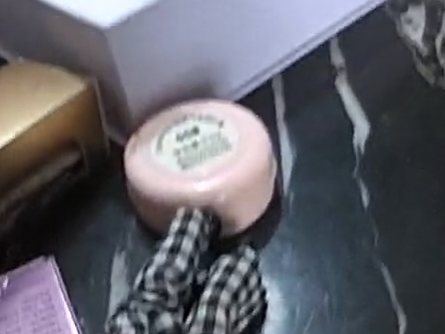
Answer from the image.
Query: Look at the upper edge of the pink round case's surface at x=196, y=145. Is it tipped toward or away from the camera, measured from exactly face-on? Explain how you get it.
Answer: Normal (right, down, forward): x=-0.13, y=-0.68, z=-0.72
Result: Away
